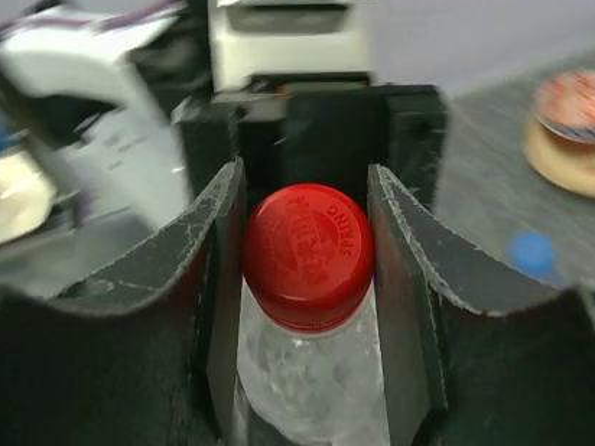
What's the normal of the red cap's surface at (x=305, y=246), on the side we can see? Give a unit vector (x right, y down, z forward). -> x=-0.10, y=-0.27, z=-0.96
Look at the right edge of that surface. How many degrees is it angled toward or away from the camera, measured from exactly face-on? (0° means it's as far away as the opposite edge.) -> toward by 5 degrees
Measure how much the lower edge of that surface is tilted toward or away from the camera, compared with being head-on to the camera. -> toward by 13 degrees
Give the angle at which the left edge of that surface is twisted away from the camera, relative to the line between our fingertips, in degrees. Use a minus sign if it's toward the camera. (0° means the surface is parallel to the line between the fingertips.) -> 4
